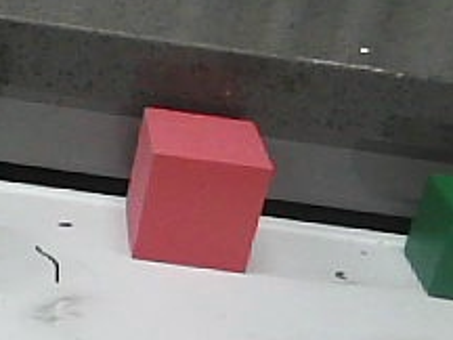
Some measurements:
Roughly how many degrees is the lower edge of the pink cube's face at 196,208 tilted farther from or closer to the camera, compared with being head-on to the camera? farther by 28 degrees
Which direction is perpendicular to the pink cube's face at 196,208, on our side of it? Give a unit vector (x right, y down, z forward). [0.12, 0.44, -0.89]
